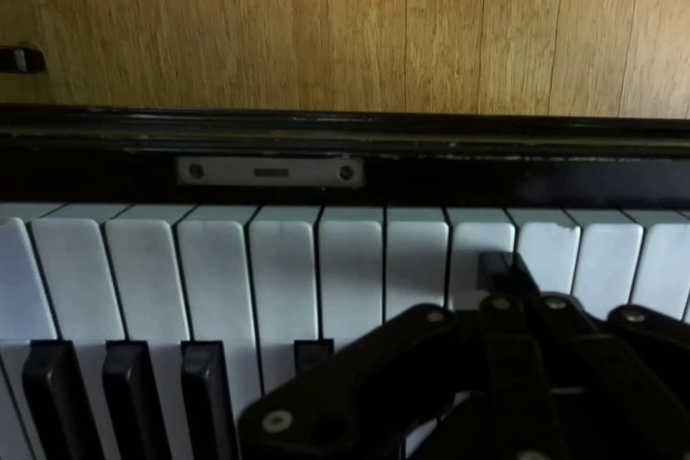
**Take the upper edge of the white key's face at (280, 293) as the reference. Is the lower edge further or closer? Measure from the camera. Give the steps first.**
Normal (right, down, forward): [-0.07, 0.35, -0.93]
Result: Further

